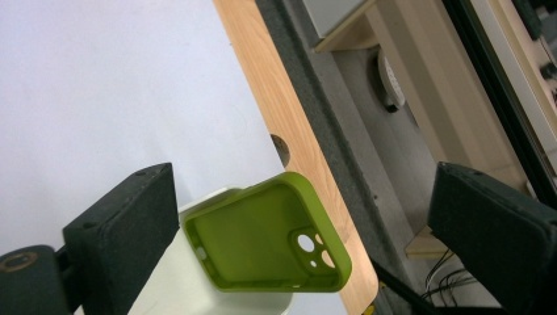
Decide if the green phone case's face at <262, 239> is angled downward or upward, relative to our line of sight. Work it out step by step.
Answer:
Normal (right, down, forward): (-0.59, 0.36, -0.72)
Result: down
